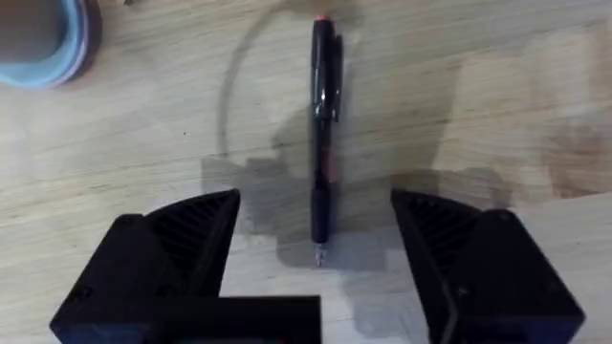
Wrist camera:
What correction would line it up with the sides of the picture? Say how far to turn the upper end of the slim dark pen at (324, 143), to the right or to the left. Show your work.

Ends: upper (326, 16); lower (321, 265)
Result: Turn it 1 deg left

